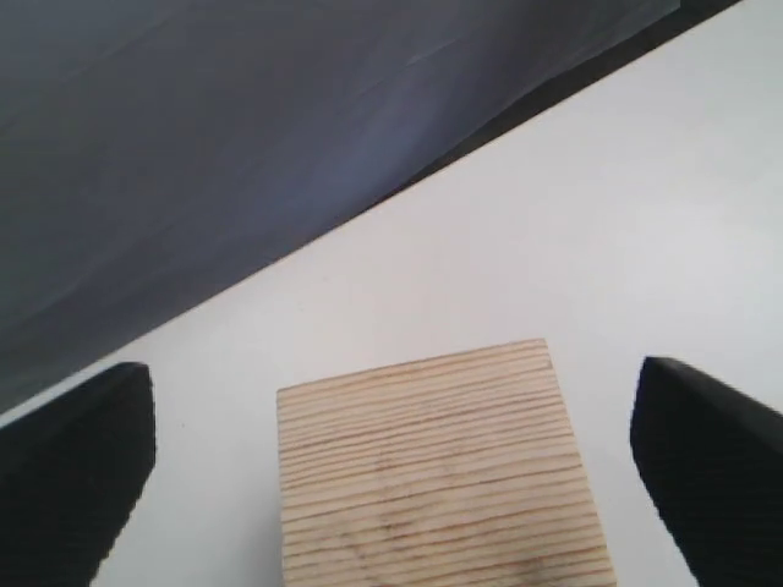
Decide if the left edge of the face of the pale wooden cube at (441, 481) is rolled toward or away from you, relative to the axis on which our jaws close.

Away from me.

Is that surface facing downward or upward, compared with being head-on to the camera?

Upward.

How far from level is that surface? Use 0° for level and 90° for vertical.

2 degrees.

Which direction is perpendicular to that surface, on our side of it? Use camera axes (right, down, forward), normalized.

(-0.18, -0.45, -0.88)

